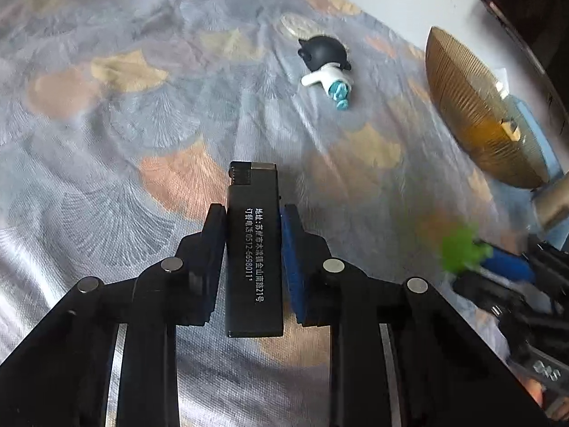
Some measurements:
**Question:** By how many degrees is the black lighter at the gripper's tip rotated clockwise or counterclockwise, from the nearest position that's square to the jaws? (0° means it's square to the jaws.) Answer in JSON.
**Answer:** {"direction": "none", "degrees": 0}

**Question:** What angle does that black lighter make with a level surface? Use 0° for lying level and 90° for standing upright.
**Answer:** 9 degrees

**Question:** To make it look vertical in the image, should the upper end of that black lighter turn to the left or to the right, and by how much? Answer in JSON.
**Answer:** {"turn": "none", "degrees": 0}

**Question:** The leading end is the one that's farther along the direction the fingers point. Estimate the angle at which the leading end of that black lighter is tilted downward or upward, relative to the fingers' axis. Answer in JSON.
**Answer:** {"direction": "up", "degrees": 46}

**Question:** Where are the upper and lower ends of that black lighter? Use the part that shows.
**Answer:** (253, 161) and (253, 337)

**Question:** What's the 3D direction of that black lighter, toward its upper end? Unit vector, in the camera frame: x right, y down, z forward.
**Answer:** [-0.04, -0.97, 0.23]

